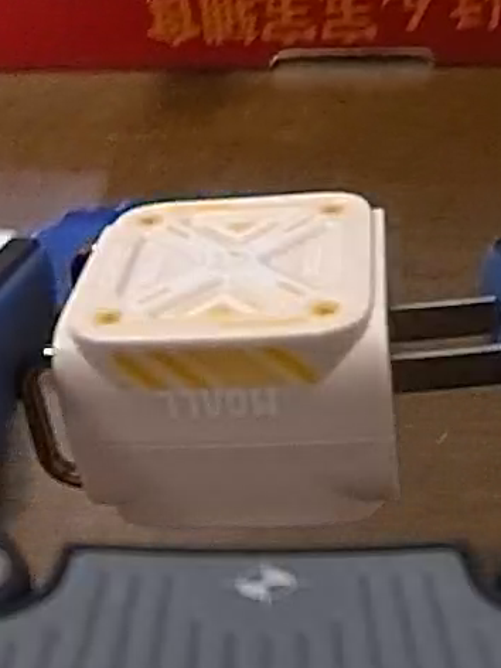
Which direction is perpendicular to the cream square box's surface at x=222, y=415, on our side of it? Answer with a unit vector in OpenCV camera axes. x=-0.03, y=0.50, z=-0.87
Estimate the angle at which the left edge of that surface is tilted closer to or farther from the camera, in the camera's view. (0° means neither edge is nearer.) 4 degrees farther
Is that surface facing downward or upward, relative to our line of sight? down
